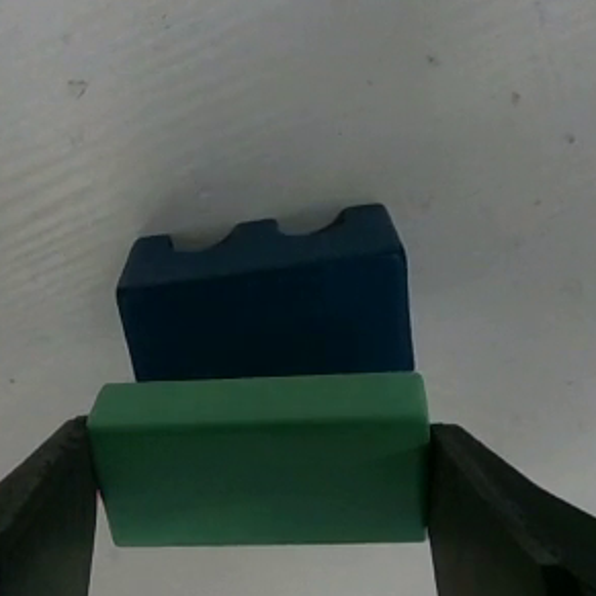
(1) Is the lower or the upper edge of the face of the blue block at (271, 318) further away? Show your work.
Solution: Normal (right, down, forward): [0.05, 0.37, -0.93]
Result: The lower edge
